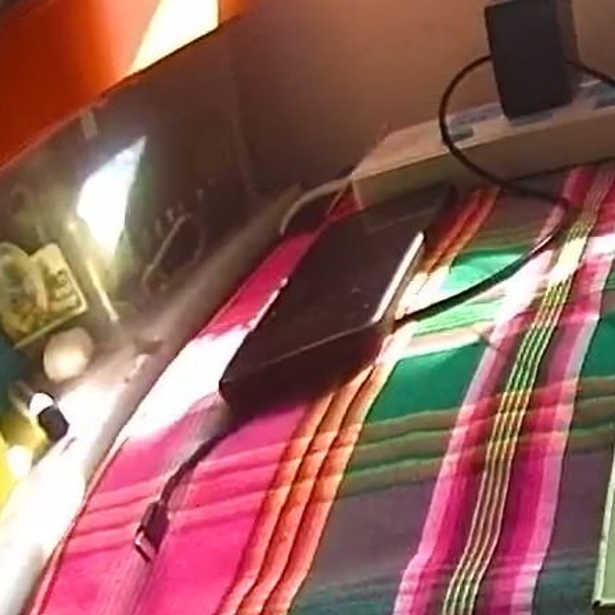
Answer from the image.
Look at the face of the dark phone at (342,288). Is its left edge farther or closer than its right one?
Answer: farther
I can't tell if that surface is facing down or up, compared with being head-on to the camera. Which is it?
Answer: up
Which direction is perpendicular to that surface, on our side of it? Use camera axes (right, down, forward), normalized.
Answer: [-0.43, -0.85, -0.31]
